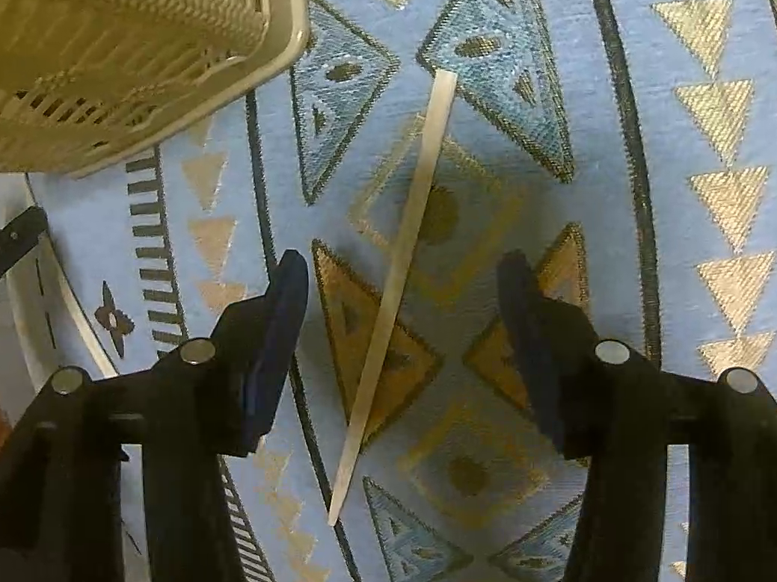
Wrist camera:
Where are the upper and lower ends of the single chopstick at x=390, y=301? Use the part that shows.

x=448, y=71 and x=329, y=526

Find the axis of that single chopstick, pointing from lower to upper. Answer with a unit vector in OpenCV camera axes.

[0.23, -0.91, -0.36]

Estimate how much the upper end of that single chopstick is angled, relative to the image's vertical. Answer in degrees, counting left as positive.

-15

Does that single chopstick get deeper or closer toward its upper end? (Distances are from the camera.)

Closer

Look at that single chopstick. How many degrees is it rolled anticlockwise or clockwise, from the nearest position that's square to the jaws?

Clockwise by 14°

